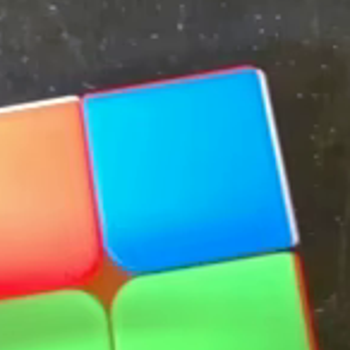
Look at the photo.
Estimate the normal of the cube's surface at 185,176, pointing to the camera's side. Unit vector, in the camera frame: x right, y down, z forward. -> x=-0.05, y=-0.12, z=-0.99
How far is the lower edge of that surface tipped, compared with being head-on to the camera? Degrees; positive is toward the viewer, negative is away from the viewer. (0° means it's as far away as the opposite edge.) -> 7
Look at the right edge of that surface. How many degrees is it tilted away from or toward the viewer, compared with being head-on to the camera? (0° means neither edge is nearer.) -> 2 degrees toward
